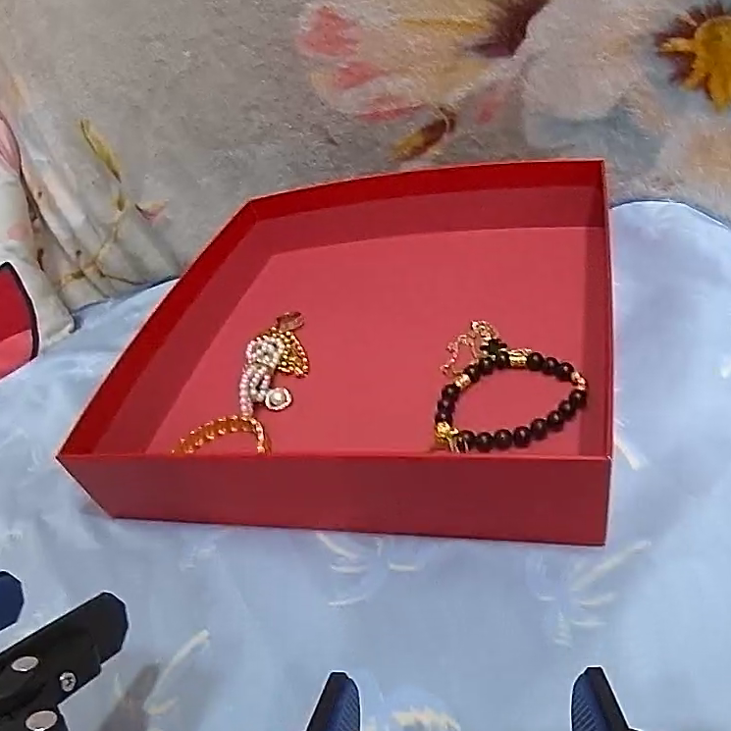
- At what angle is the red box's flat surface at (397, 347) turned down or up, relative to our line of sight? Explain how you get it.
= Normal (right, down, forward): (-0.28, -0.75, -0.60)
Result: 52° up.
